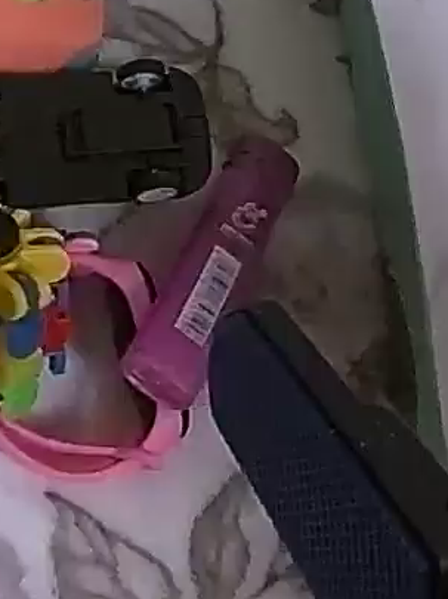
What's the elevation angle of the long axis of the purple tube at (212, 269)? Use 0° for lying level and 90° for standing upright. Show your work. Ends: lower (144, 393); upper (273, 142)
Axis, upper to lower (right, down, forward): x=-0.36, y=0.72, z=-0.60
Up: x=0.29, y=-0.23, z=-0.93
Result: 17°
